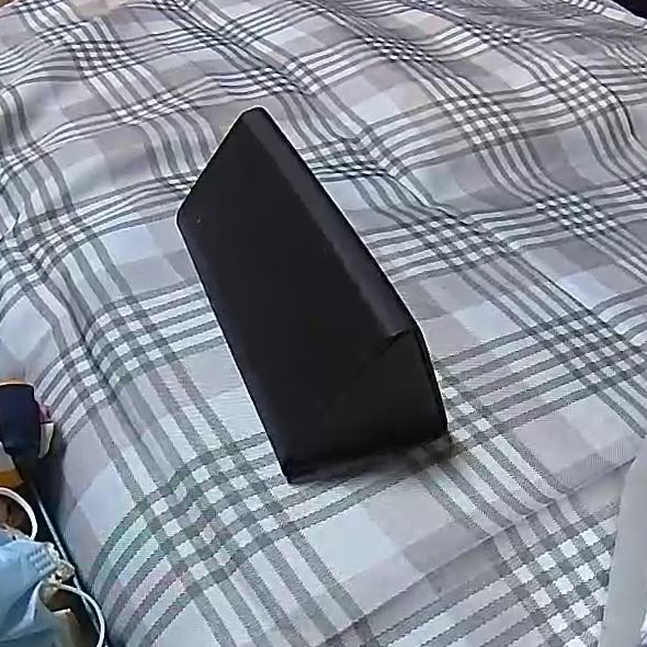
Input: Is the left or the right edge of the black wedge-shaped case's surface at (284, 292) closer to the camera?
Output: the right edge
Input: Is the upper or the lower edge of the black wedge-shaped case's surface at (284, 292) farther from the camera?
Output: the upper edge
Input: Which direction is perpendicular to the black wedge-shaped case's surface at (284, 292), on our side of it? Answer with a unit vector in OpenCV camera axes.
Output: [-0.77, -0.20, -0.61]
